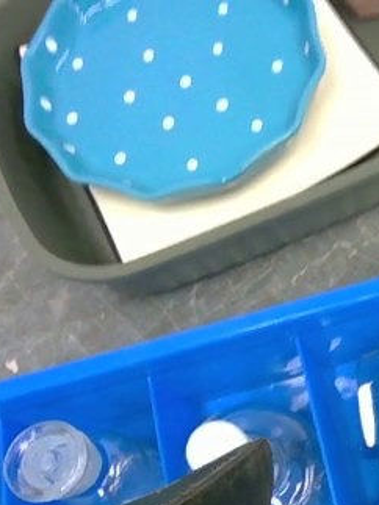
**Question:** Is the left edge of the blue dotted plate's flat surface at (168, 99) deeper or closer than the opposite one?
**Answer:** Deeper.

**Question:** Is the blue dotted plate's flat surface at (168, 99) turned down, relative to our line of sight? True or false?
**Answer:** False.

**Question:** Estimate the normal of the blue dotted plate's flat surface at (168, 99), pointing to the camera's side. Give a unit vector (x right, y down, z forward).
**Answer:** [-0.39, -0.43, -0.82]

